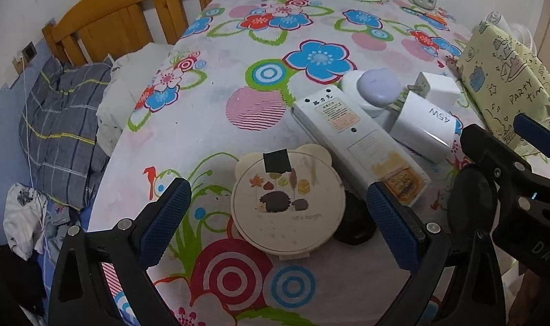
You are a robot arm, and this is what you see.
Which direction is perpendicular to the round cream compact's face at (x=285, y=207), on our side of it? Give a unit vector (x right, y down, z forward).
(-0.11, -0.48, -0.87)
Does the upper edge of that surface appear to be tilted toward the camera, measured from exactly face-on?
no
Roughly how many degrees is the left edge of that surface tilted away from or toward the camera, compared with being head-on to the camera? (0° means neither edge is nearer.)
4 degrees away from the camera
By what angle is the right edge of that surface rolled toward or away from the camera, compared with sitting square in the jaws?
7 degrees toward the camera
